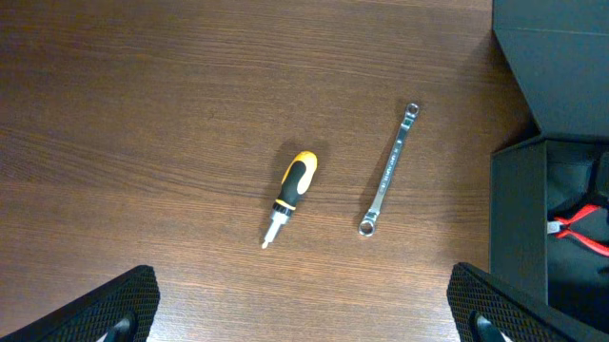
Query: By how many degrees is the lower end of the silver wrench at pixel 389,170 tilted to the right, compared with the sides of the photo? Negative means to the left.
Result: -20
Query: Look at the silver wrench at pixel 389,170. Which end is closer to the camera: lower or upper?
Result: Lower.
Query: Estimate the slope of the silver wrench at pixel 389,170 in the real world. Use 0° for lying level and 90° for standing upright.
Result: 2°.
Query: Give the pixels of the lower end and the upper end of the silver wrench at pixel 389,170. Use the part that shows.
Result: 364,235 and 414,103
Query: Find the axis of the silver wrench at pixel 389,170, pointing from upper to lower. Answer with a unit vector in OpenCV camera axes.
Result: x=-0.39, y=0.91, z=-0.17
